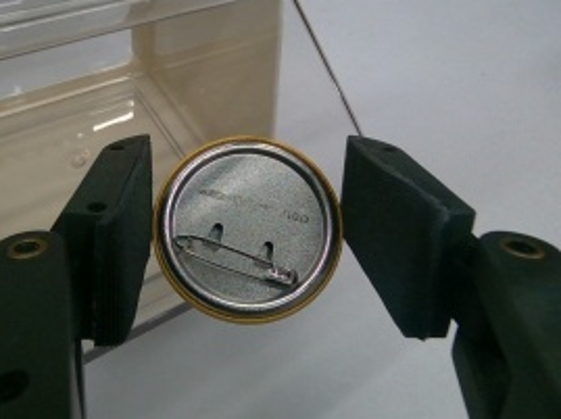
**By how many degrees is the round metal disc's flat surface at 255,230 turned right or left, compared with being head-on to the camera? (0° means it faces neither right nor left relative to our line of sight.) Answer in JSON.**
{"direction": "right", "degrees": 6}

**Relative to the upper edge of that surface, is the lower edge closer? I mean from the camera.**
Yes

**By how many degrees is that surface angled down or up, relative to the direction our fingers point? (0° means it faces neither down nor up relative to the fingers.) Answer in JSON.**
{"direction": "up", "degrees": 36}

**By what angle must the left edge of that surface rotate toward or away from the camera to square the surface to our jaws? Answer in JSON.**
{"turn": "away", "degrees": 1}

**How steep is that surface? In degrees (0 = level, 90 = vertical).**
20 deg

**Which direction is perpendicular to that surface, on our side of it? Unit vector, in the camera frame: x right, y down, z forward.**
[0.15, -0.24, -0.96]

